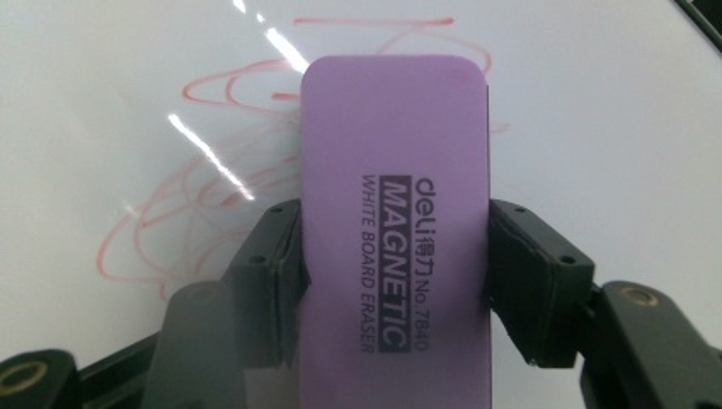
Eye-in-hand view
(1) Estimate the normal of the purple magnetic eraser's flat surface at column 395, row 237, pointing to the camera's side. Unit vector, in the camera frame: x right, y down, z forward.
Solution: [-0.01, 0.02, -1.00]
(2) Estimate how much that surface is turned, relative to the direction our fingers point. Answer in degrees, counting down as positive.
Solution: -16
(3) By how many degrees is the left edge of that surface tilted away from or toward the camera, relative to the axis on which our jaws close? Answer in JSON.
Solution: {"direction": "away", "degrees": 1}
